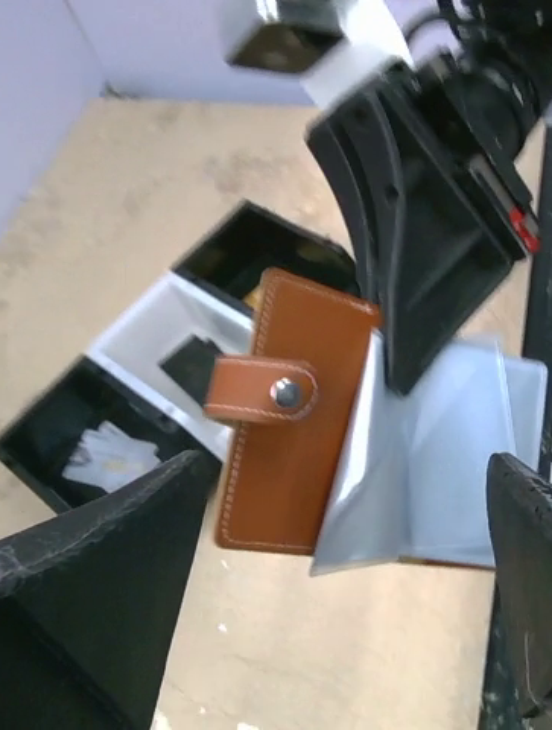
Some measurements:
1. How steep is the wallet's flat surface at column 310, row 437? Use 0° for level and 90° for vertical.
48°.
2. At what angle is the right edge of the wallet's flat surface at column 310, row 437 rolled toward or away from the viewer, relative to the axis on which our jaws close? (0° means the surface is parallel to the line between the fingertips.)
Away from the viewer by 33°.
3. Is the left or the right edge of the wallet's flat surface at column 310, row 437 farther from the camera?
The right edge.
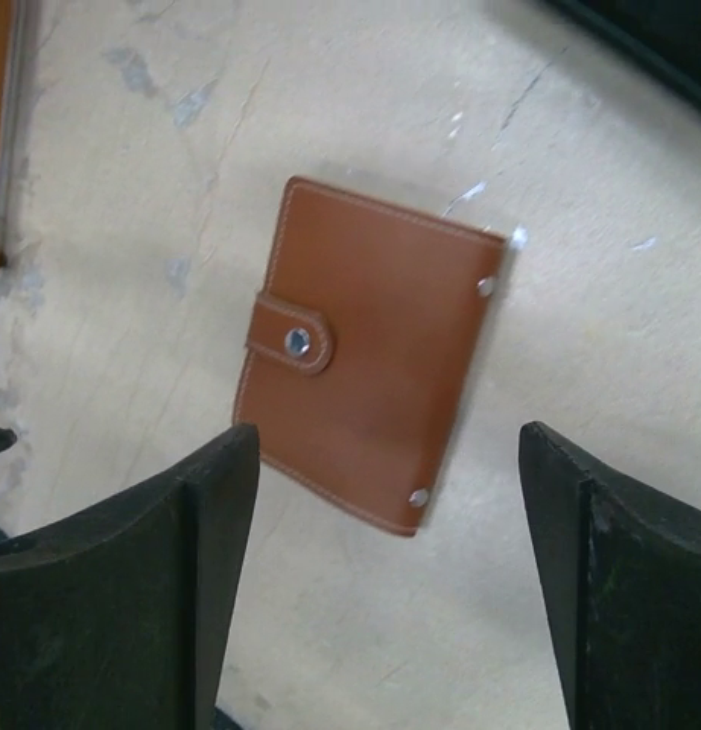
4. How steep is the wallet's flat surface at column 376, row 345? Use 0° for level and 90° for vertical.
3°.
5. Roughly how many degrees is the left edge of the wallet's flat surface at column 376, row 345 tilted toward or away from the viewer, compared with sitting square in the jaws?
Away from the viewer by 26°.
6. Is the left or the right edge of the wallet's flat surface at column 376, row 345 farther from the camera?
The left edge.
